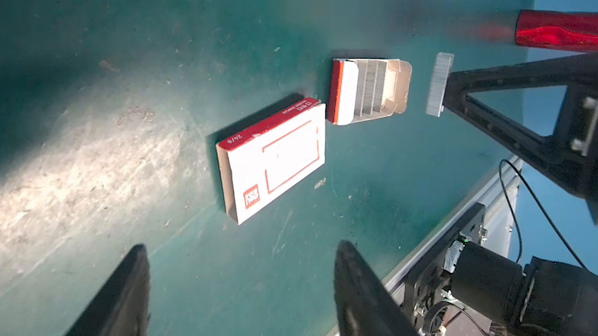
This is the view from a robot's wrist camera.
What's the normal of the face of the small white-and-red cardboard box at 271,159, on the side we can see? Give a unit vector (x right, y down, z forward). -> [0.72, 0.32, -0.61]
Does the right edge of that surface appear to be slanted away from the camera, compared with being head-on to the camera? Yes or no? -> Yes
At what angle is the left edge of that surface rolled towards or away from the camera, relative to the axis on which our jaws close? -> Towards by 37 degrees
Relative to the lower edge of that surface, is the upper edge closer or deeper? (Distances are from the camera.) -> Closer
